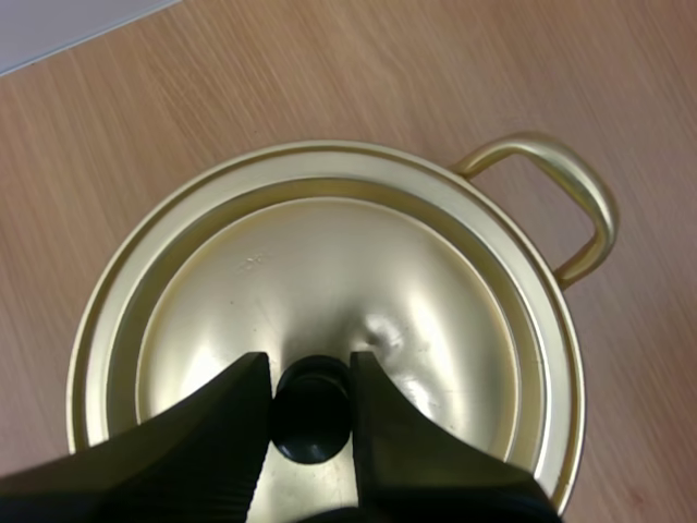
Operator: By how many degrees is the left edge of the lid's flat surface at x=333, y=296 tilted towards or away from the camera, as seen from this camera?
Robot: 6° away
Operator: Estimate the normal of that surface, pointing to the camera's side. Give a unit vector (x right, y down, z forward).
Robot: (-0.07, -0.05, -1.00)
